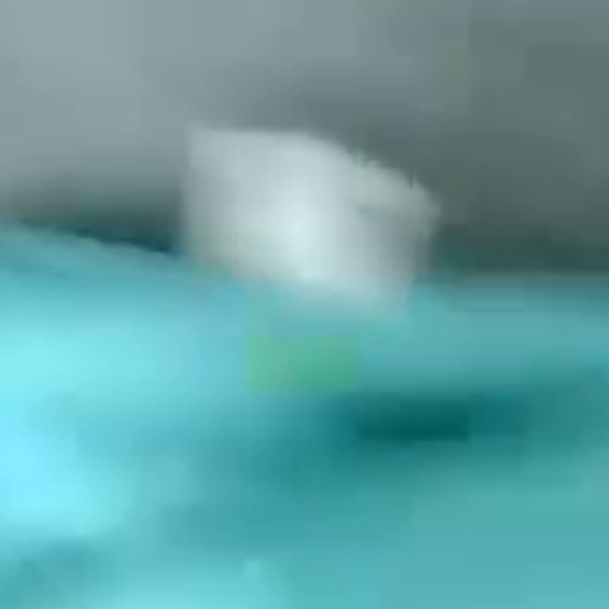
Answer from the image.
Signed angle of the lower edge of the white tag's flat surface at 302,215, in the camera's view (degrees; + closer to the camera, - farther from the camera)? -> 3
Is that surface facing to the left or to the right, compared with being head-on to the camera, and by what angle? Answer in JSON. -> {"direction": "none", "degrees": 0}
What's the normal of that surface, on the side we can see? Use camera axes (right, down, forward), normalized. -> [0.01, 0.00, -1.00]
